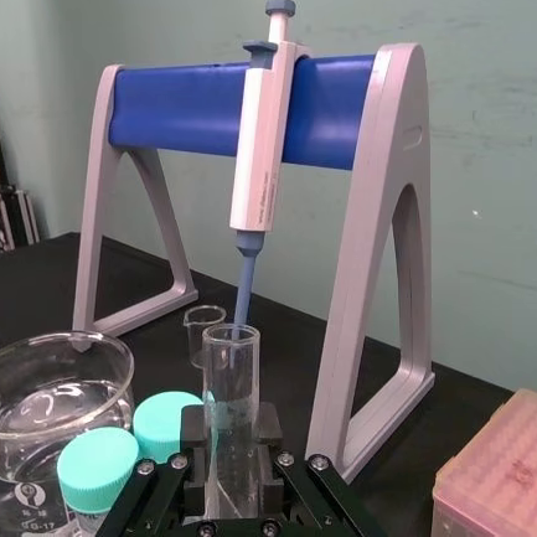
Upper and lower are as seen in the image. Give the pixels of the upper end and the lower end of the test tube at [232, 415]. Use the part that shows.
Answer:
[231, 324] and [233, 518]
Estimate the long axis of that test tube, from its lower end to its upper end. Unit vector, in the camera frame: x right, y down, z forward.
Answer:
[0.00, -0.99, -0.10]
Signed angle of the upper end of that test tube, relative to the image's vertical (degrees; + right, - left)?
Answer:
-1
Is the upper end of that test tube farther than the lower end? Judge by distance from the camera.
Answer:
no
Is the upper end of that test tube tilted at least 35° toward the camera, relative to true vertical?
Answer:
no
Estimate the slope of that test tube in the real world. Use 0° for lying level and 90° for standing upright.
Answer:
74°
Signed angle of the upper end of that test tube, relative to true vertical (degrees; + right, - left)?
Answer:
2
